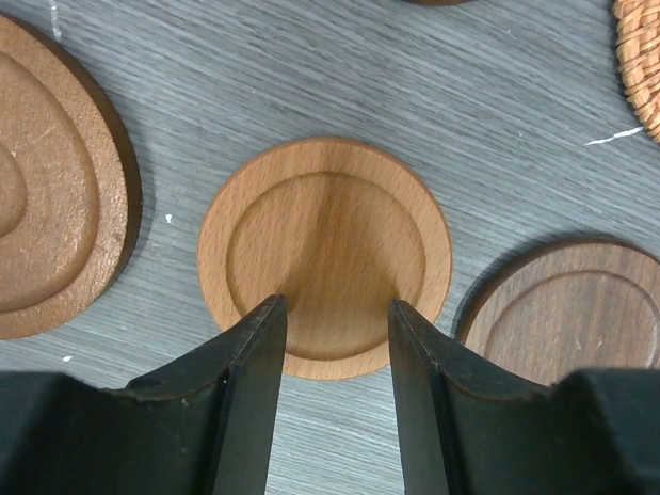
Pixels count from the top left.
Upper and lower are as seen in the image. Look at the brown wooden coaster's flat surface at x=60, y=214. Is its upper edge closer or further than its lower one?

closer

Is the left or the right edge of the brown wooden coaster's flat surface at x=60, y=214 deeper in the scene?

the left edge

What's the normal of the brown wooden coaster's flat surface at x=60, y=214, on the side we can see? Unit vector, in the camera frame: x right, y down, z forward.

(-0.08, 0.25, -0.96)

